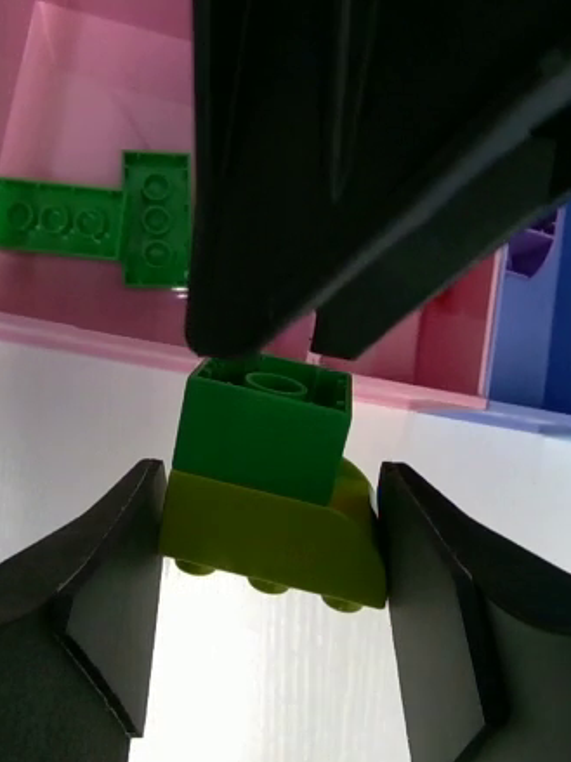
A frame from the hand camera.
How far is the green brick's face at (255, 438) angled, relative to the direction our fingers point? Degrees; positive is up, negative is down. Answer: 35
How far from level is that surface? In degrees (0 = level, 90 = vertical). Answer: 24°.
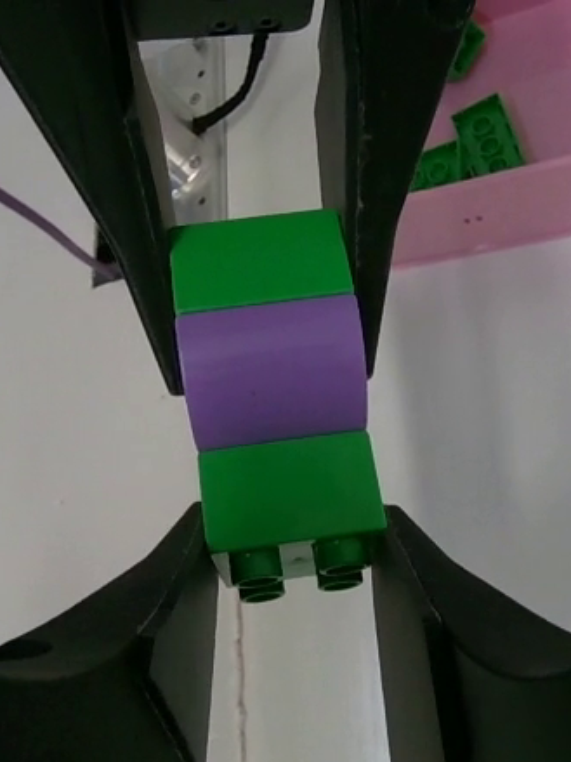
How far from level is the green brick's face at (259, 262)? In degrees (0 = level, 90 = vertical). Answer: 29°.
